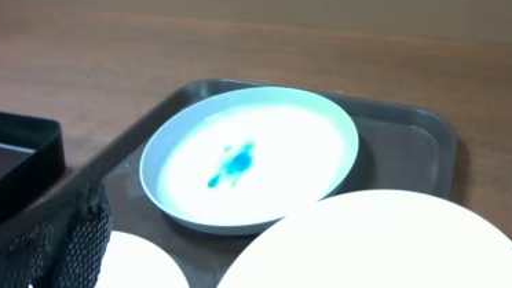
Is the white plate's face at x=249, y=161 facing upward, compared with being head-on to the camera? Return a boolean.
True
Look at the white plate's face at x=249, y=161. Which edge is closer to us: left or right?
The right edge
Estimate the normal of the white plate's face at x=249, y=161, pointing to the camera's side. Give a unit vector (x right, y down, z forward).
(-0.14, -0.76, -0.63)
